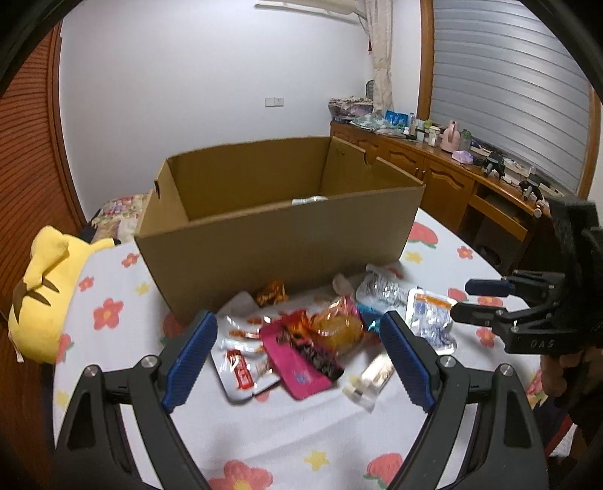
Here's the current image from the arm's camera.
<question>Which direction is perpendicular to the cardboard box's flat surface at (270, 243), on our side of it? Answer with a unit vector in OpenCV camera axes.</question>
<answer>(0.39, 0.61, -0.68)</answer>
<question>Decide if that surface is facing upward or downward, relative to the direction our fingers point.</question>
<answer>down</answer>
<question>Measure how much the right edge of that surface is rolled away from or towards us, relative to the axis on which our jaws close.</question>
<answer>away by 23 degrees</answer>
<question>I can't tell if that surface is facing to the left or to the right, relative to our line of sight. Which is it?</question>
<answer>right</answer>
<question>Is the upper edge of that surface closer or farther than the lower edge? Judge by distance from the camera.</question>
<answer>closer</answer>
